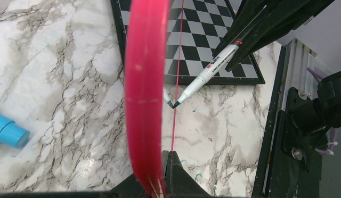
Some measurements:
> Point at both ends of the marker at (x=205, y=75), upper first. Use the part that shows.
(x=241, y=40) and (x=173, y=108)
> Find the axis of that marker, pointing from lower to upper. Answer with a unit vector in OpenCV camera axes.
[0.69, -0.68, 0.24]
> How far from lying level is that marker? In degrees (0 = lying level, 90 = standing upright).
24°
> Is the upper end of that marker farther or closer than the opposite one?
farther
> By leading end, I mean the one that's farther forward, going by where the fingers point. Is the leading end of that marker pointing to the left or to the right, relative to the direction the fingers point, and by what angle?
right by 47°
